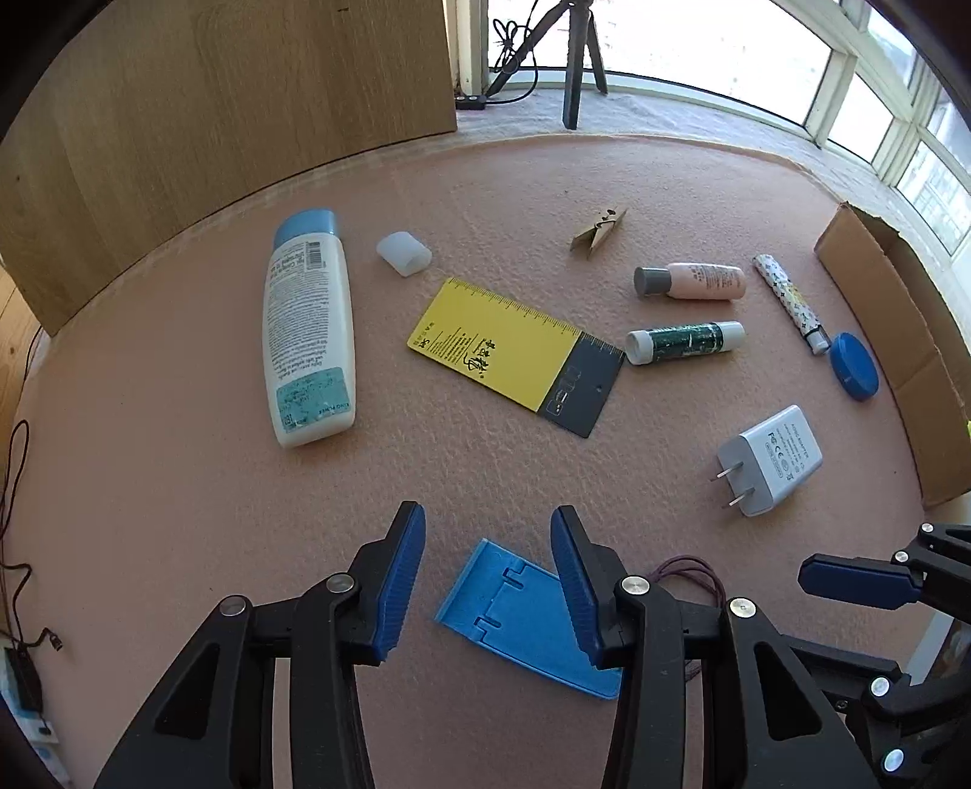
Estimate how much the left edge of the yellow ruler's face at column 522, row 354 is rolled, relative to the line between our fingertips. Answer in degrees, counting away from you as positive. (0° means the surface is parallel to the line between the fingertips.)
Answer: 1
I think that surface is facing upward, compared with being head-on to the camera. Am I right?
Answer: yes
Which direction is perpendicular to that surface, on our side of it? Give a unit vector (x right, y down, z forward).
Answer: x=0.00, y=-0.46, z=-0.89
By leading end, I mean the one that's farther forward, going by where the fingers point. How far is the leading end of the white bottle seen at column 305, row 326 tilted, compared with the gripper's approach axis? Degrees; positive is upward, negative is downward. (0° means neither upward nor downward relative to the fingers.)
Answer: 55
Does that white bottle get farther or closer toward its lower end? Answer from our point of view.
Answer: closer
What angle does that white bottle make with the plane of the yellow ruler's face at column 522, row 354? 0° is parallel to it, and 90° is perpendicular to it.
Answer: 5°
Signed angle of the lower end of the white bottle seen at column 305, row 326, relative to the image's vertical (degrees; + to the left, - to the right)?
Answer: -2
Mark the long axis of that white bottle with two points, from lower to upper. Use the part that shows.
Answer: column 317, row 443 and column 306, row 209
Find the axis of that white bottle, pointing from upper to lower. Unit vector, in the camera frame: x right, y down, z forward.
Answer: x=0.29, y=0.89, z=-0.37
